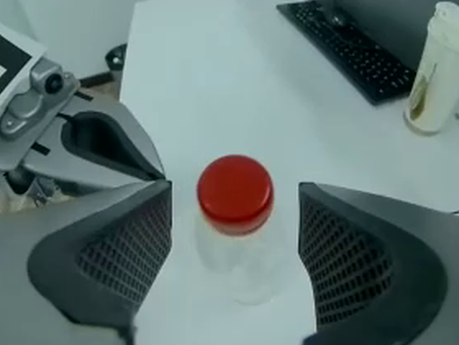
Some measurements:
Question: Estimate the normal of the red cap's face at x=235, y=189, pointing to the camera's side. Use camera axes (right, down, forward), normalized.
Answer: [-0.21, -0.29, -0.93]

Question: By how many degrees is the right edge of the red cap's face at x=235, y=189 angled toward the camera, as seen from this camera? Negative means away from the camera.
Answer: 11

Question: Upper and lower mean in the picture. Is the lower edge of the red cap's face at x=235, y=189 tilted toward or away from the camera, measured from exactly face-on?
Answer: Toward.

